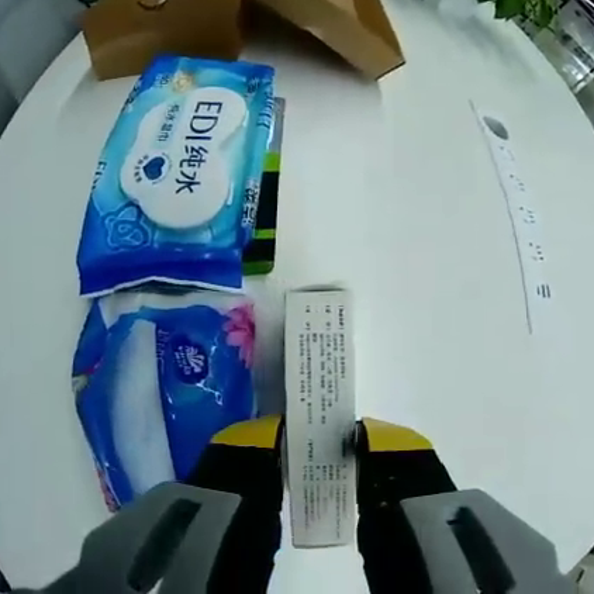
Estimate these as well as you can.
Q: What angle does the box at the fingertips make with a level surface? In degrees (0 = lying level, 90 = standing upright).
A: 16°.
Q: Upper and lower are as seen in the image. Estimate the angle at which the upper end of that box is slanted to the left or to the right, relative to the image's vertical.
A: 1° to the left.
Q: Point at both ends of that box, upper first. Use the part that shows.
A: (318,290) and (324,546)
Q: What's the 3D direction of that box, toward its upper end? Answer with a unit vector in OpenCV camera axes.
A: (0.02, -0.88, 0.47)
